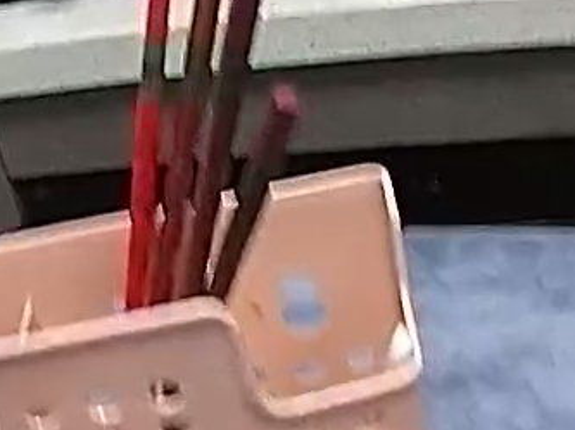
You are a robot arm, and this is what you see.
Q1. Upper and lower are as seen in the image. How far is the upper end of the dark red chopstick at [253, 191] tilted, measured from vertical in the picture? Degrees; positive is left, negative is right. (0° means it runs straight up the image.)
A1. -19

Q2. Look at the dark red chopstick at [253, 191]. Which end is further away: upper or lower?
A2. Lower

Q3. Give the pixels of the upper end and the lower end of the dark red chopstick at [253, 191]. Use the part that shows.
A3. [291, 86] and [216, 296]

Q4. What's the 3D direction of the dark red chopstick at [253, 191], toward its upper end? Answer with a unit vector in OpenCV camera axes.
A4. (0.27, -0.69, -0.67)

